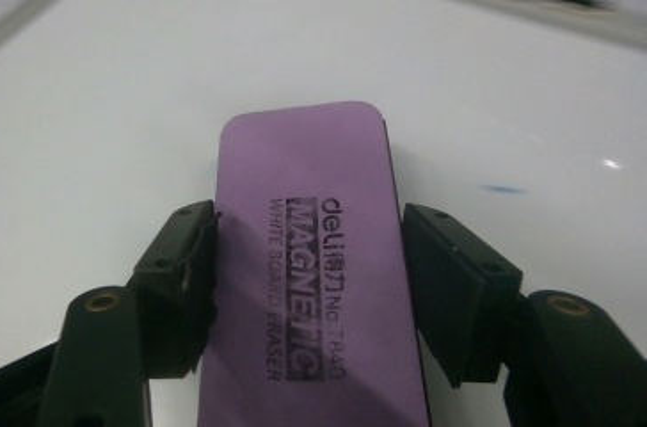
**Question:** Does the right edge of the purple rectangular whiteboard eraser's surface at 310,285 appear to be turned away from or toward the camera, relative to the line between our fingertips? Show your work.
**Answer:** Normal (right, down, forward): [-0.04, -0.40, -0.92]
Line between the fingertips: [0.99, 0.01, 0.14]
Result: toward the camera

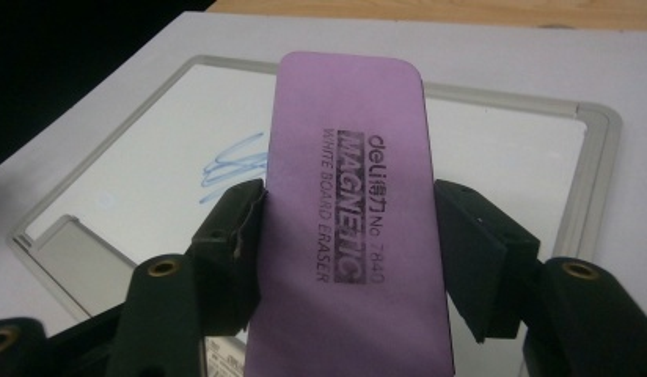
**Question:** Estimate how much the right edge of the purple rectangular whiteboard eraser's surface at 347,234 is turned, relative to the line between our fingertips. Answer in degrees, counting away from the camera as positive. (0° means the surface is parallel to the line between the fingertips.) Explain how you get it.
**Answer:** Normal (right, down, forward): [0.03, -0.38, -0.93]
Line between the fingertips: [1.00, 0.01, 0.04]
Result: 0

